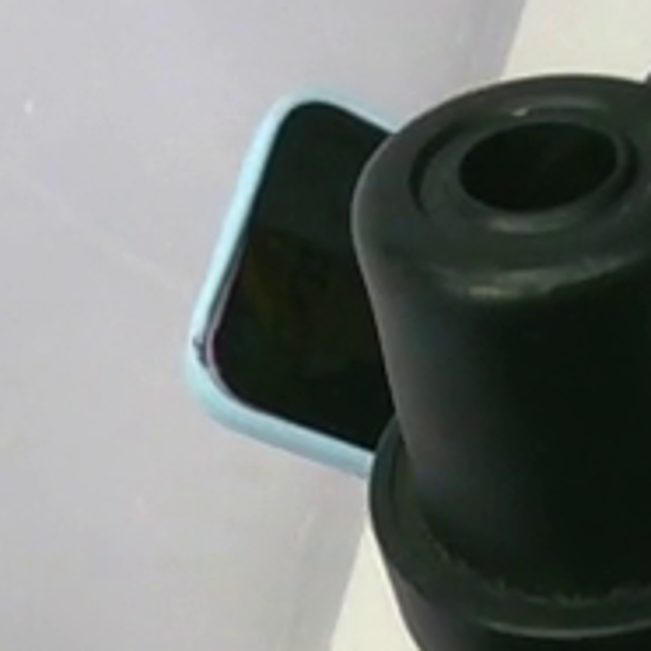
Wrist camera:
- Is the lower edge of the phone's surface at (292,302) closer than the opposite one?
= yep
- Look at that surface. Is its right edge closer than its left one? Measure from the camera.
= nope
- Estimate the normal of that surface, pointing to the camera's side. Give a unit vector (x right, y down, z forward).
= x=0.35, y=-0.27, z=-0.90
